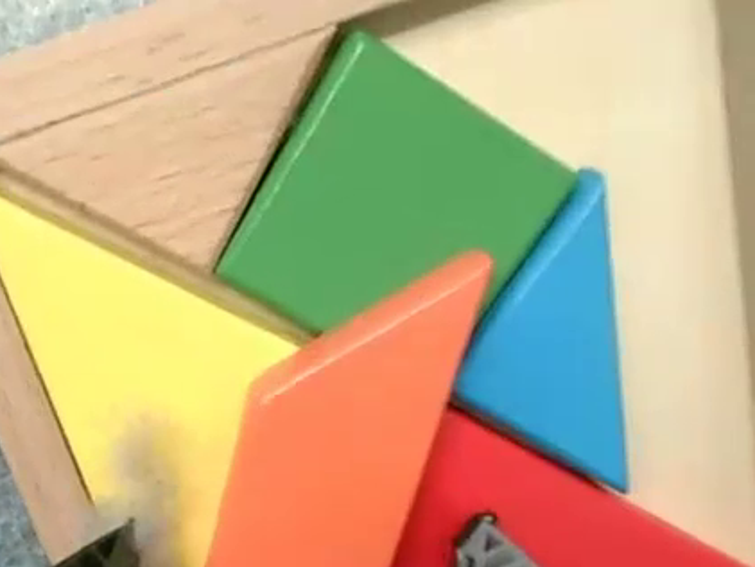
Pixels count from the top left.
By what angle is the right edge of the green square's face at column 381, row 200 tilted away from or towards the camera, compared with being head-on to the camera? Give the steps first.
Normal (right, down, forward): x=0.21, y=0.17, z=-0.96
Result: 12° away
